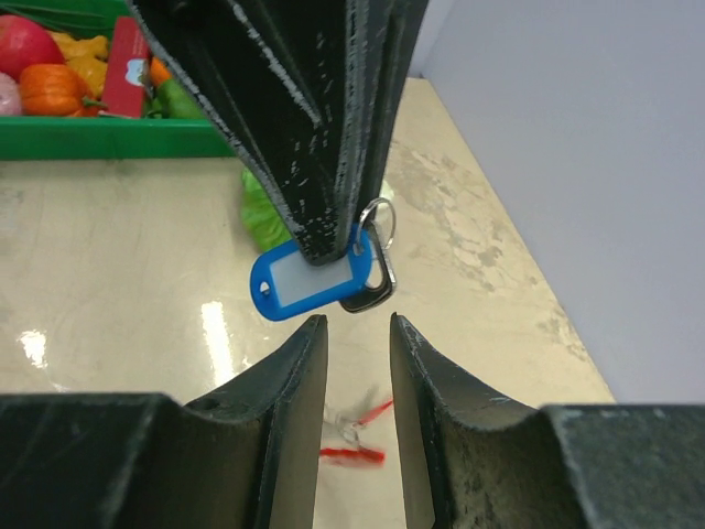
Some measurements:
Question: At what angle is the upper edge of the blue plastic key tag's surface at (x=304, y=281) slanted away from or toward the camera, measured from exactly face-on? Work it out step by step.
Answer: Normal (right, down, forward): [-0.55, 0.02, -0.83]
Result: Toward by 4°

